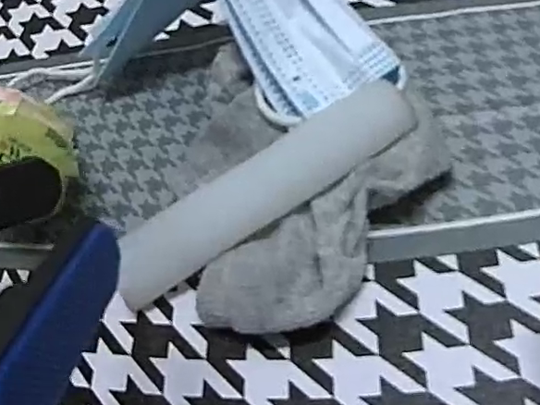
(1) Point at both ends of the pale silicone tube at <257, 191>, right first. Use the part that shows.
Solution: <402, 95> and <112, 282>
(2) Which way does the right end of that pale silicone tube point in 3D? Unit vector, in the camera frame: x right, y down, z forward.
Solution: x=0.84, y=-0.55, z=0.01
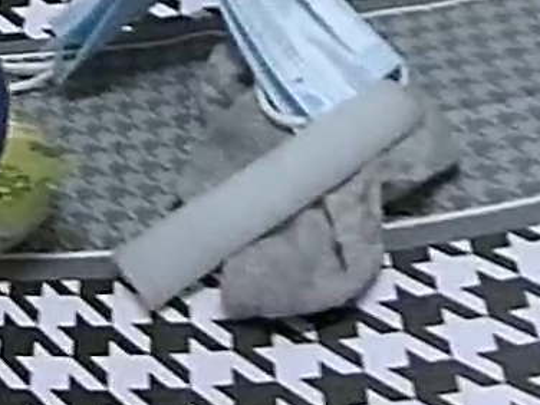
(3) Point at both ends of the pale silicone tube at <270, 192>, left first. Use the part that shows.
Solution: <127, 286> and <409, 90>
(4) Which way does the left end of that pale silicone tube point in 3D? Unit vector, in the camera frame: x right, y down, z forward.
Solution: x=-0.80, y=0.58, z=-0.13
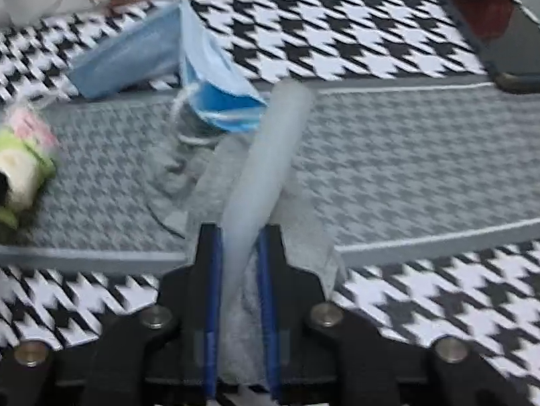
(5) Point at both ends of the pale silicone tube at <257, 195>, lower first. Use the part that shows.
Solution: <212, 306> and <299, 83>
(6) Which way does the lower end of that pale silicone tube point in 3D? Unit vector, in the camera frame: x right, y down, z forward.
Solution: x=-0.34, y=0.90, z=-0.26
